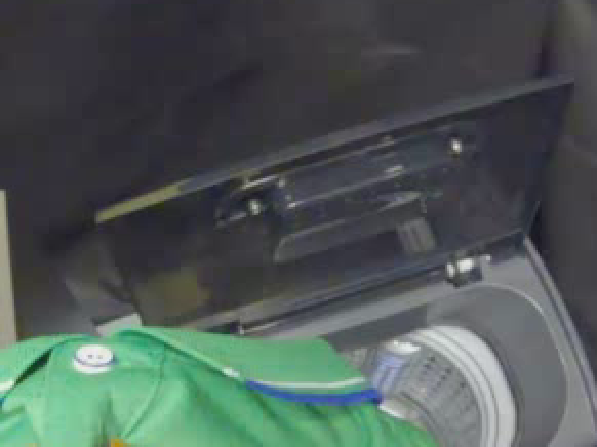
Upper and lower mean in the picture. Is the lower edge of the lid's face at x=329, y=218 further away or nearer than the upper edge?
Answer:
Further away
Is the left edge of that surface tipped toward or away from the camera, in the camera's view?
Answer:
Toward the camera
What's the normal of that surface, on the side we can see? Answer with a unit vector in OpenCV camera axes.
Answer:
[0.33, 0.72, -0.62]
